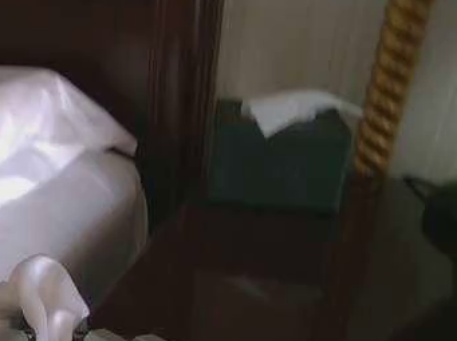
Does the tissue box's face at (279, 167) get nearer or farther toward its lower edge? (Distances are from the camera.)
Farther.
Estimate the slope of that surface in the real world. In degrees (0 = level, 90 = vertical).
89 degrees.
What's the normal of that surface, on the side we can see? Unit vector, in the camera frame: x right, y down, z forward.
[0.02, 0.39, -0.92]
